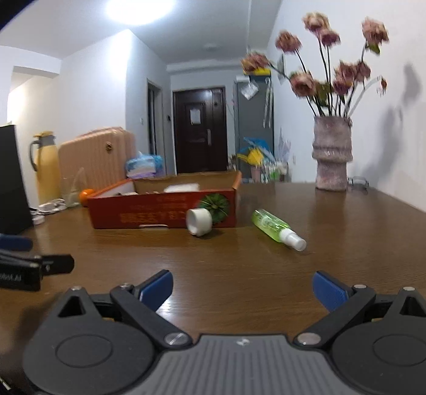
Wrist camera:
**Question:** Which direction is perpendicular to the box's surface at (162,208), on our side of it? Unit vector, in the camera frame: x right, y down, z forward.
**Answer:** x=-0.14, y=0.30, z=-0.94

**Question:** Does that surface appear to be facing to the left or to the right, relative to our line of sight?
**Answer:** Left

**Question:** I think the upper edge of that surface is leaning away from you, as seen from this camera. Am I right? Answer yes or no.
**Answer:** No

